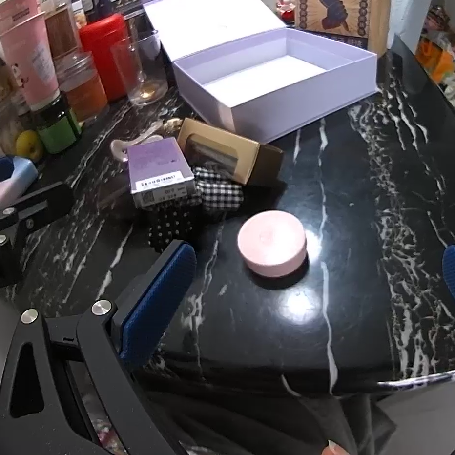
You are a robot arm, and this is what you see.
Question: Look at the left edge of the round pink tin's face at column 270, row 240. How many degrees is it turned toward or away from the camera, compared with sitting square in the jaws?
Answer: 3° away from the camera.

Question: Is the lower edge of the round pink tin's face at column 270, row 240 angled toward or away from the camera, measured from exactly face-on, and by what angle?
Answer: 35° toward the camera.

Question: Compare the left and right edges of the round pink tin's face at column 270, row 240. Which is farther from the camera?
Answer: The left edge.

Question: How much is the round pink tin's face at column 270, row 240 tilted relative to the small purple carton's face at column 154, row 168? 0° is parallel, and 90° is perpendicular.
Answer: 14°.

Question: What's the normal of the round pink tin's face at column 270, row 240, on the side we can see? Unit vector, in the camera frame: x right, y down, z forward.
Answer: x=-0.26, y=-0.60, z=-0.76

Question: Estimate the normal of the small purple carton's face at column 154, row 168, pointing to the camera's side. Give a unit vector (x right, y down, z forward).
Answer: x=-0.11, y=-0.76, z=-0.64

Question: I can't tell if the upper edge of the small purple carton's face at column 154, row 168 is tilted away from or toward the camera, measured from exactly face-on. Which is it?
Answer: Away from the camera.

